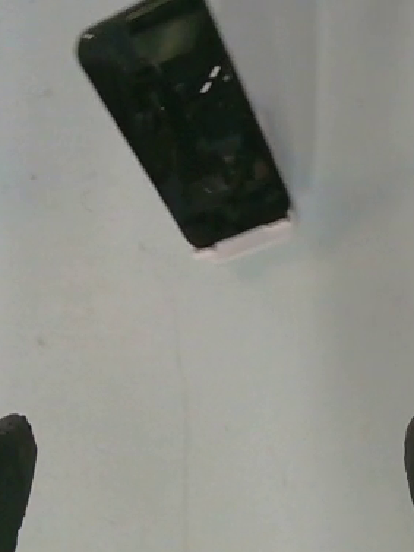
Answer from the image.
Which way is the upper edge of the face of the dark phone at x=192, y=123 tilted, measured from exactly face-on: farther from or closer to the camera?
Closer to the camera.

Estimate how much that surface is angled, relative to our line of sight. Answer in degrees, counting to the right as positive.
3

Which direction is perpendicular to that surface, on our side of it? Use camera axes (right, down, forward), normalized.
(0.07, 0.65, -0.76)

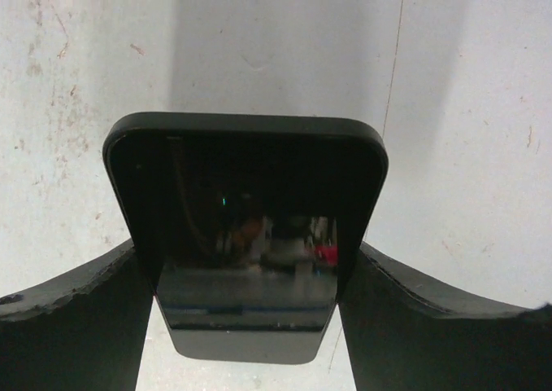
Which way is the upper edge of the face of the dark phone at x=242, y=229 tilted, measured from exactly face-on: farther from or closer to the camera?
Closer to the camera.

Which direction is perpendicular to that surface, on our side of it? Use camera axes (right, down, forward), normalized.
(0.02, 0.66, -0.75)

